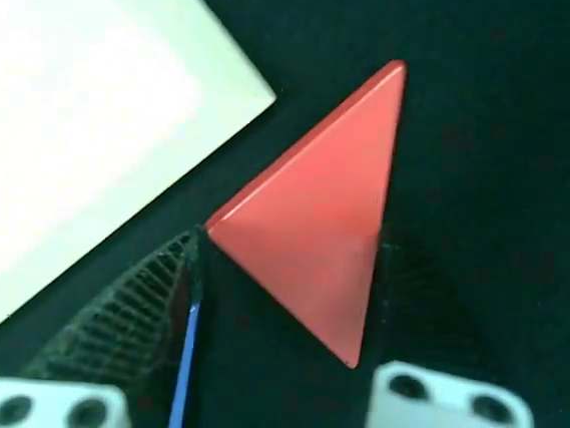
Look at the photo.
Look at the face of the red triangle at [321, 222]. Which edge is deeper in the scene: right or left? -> right
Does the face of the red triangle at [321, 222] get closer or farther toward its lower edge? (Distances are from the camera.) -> farther
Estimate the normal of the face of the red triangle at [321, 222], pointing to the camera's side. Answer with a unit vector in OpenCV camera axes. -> [0.17, 0.38, -0.91]
